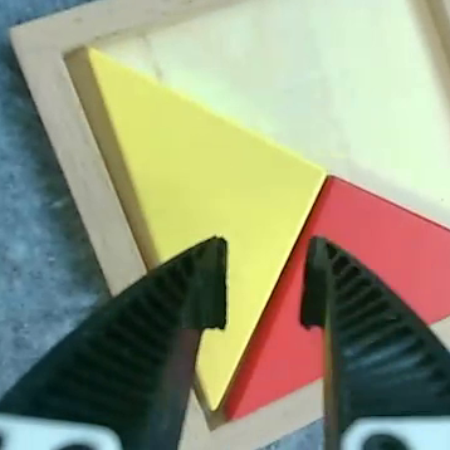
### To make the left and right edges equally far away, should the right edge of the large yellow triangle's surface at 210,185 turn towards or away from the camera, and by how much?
turn it towards the camera by 7°

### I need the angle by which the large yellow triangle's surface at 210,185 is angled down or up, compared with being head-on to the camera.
down by 3°

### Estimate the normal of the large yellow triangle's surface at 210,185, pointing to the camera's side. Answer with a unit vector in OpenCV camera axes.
x=0.14, y=0.13, z=-0.98

